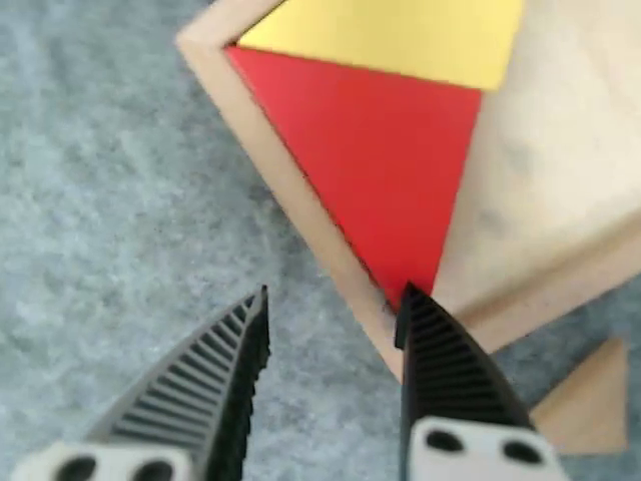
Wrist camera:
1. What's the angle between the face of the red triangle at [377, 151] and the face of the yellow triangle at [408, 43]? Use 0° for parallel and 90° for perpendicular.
1 degree.
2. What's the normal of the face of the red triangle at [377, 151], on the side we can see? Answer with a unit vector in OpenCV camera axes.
(-0.12, 0.24, -0.96)
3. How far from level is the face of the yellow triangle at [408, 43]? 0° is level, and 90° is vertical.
5 degrees.
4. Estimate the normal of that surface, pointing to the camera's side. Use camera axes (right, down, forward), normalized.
(-0.12, 0.26, -0.96)
